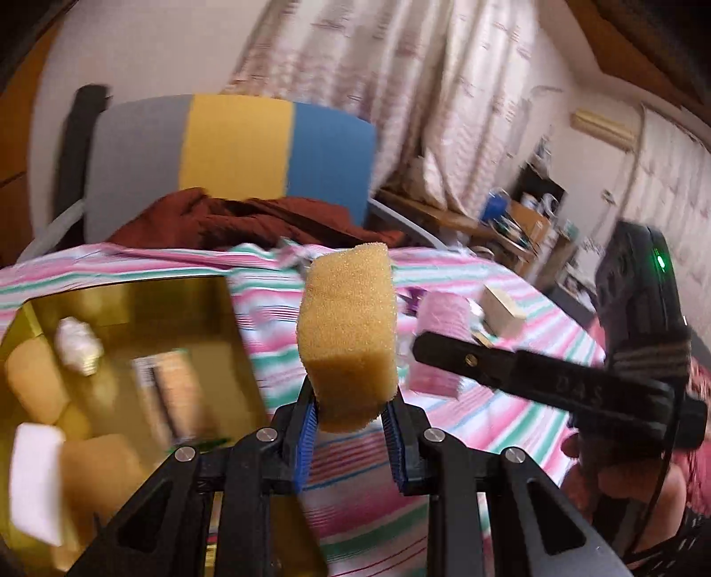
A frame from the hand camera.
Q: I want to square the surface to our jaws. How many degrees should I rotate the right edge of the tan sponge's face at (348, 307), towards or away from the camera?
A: turn it away from the camera by 4 deg
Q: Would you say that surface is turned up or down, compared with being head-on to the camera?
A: up
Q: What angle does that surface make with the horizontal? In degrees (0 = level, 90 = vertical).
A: 23 deg
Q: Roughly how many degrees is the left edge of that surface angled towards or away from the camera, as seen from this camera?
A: away by 5 deg
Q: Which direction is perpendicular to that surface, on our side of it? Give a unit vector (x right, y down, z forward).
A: [-0.05, -0.73, -0.68]
